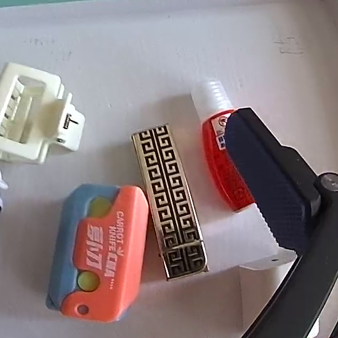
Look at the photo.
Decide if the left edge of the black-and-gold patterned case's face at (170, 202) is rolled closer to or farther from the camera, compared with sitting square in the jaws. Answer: Farther from the camera.
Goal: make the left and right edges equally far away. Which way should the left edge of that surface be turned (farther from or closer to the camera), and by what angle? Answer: Turn it 2 degrees farther from the camera.
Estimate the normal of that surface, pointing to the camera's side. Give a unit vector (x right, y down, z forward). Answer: (0.03, -0.23, -0.97)
